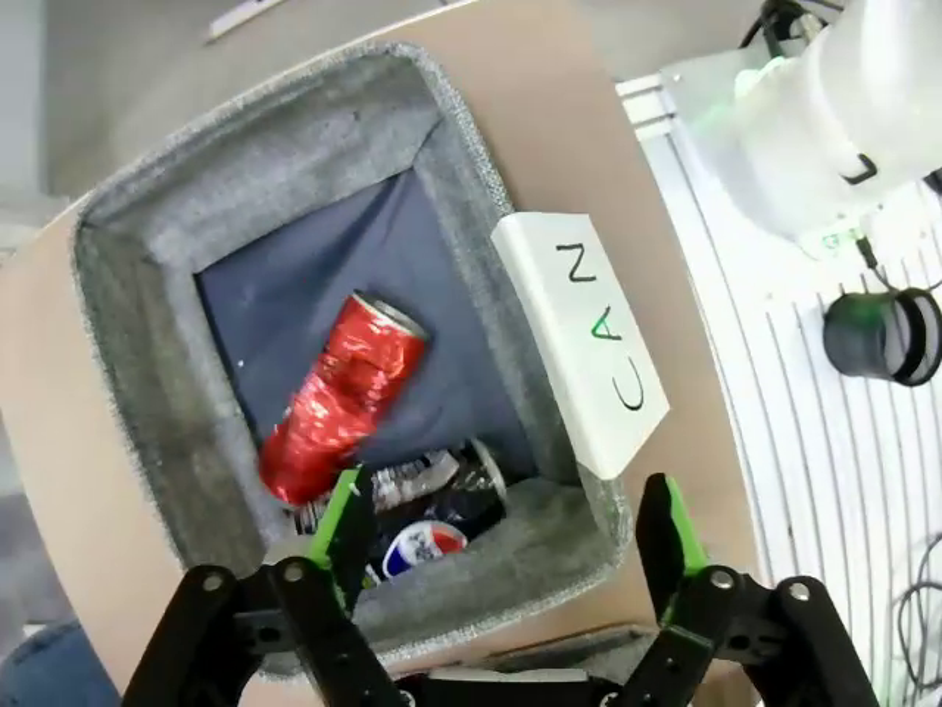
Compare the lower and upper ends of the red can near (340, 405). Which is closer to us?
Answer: upper
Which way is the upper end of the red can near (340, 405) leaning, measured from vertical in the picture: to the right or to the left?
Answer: right
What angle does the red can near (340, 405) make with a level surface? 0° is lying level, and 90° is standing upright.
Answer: 6 deg
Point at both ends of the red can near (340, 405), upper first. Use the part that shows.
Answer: (402, 312) and (279, 498)
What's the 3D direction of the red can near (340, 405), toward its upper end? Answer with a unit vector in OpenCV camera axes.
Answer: (0.58, -0.79, -0.19)
